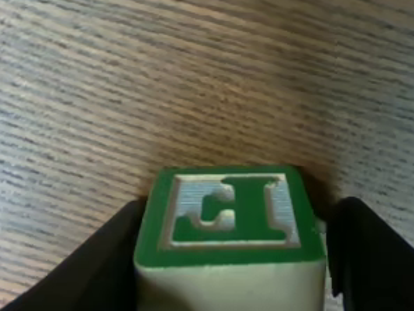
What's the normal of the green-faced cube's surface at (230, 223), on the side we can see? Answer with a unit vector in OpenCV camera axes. (-0.04, -0.85, -0.53)
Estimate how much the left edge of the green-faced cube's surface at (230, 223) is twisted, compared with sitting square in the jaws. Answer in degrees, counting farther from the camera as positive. 1
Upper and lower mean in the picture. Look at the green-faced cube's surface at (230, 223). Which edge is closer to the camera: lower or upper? The lower edge
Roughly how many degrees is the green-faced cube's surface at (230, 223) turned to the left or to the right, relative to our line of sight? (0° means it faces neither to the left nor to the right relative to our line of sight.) To the left by 2 deg
